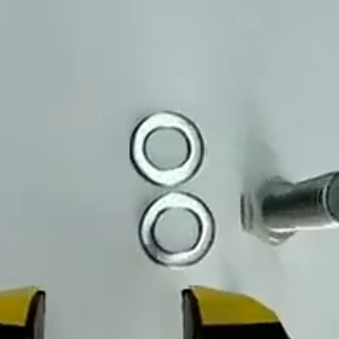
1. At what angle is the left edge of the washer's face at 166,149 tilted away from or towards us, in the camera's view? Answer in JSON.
{"direction": "towards", "degrees": 7}
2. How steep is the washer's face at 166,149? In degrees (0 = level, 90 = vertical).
0°
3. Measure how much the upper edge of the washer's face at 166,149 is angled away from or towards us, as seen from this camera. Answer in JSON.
{"direction": "away", "degrees": 14}
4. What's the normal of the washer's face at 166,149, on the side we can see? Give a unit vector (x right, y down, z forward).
(0.13, -0.18, -0.97)
